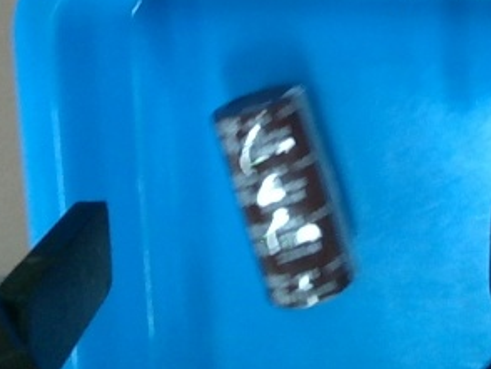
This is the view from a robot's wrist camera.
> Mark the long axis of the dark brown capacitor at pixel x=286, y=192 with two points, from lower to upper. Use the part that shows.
x=323, y=301 and x=252, y=92
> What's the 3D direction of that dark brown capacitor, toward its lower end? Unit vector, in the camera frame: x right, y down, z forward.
(0.33, 0.89, 0.32)
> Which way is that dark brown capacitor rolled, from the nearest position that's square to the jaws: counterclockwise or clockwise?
Counterclockwise.
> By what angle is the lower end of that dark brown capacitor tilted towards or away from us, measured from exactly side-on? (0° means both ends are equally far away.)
Away from us by 21°.
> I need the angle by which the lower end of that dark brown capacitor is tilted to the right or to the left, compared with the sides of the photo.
To the right by 19°.
